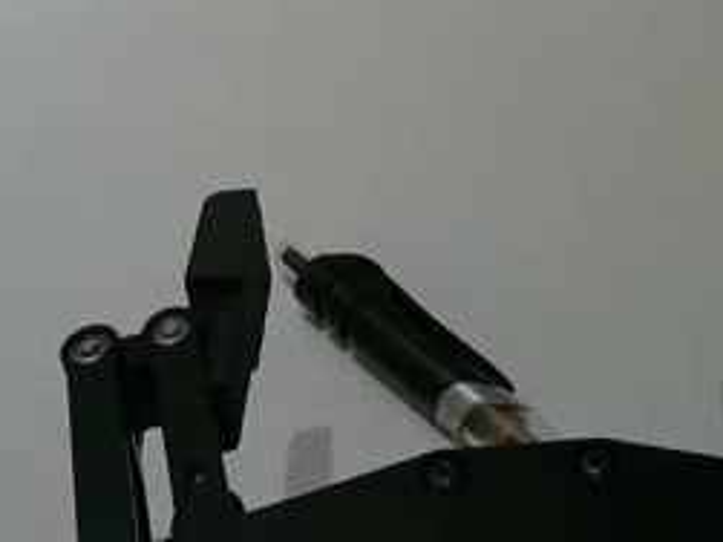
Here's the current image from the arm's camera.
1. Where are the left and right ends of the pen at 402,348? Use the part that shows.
290,238 and 522,464
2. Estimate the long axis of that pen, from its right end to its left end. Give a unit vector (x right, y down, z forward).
(-0.63, -0.56, 0.54)
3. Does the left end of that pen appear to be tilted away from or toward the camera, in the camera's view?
away from the camera
